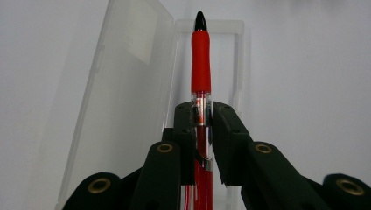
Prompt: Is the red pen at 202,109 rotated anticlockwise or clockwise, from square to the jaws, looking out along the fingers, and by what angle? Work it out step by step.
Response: Ends: upper 199,11; lower 204,209
Axis, lower to upper (right, down, forward): x=-0.01, y=-0.98, z=0.18
Fingers: x=0.00, y=-0.30, z=0.95
Result: 1° anticlockwise

